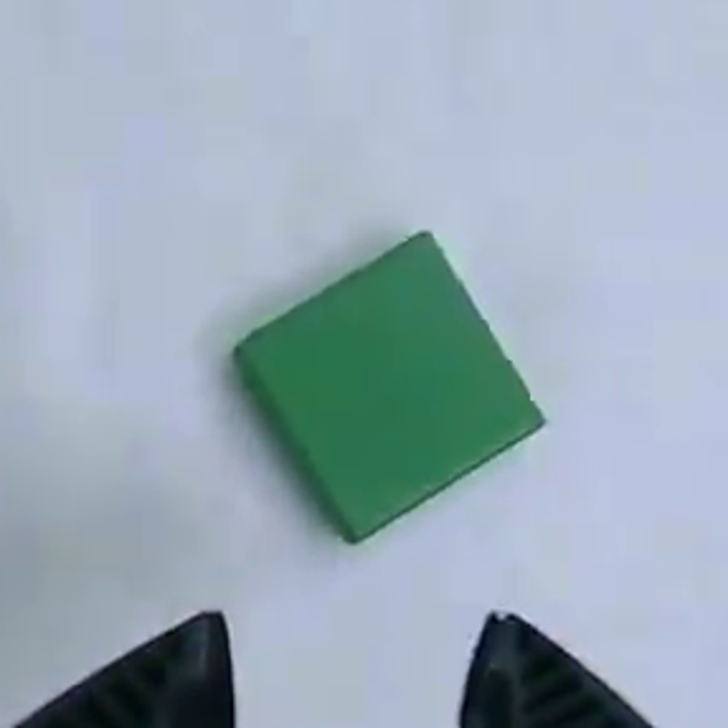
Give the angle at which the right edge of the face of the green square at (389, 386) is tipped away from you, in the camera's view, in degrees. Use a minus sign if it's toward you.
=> 8
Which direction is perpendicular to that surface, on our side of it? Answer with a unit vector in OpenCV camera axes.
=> x=0.11, y=-0.13, z=-0.98
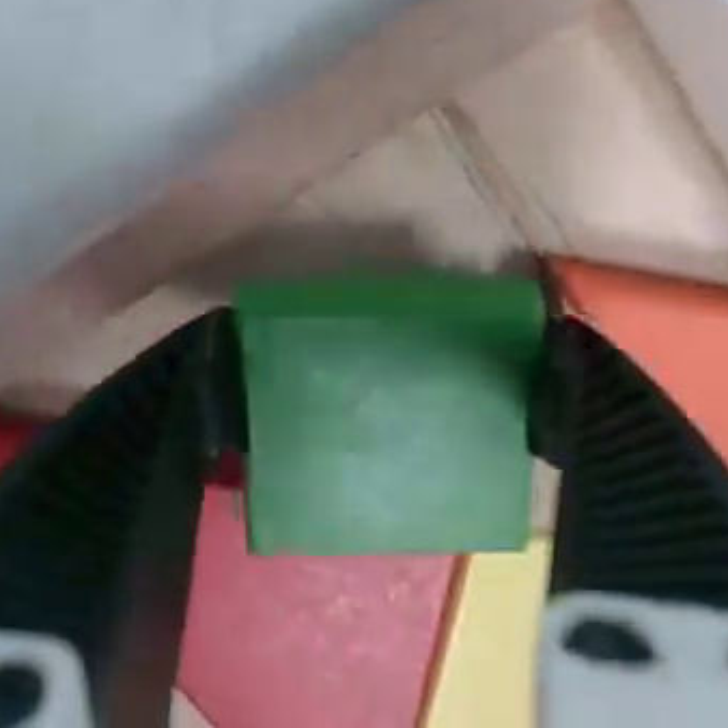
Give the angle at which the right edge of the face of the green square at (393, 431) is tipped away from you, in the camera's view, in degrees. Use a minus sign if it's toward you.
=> 5
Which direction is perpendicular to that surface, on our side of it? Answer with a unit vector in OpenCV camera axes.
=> x=0.05, y=0.40, z=-0.91
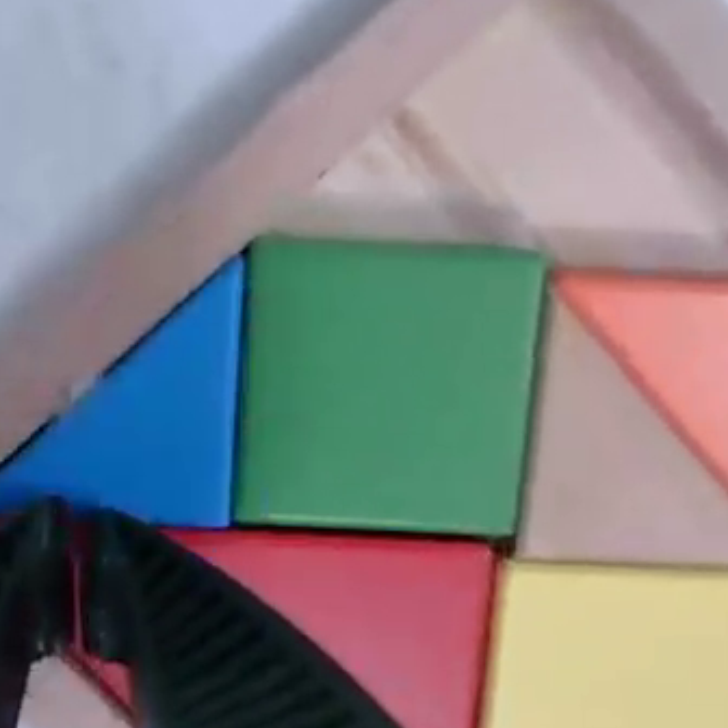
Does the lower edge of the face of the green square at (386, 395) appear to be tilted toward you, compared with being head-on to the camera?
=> no
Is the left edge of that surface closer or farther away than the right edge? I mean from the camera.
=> closer
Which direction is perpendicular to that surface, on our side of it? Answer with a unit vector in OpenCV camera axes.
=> x=0.19, y=0.13, z=-0.97
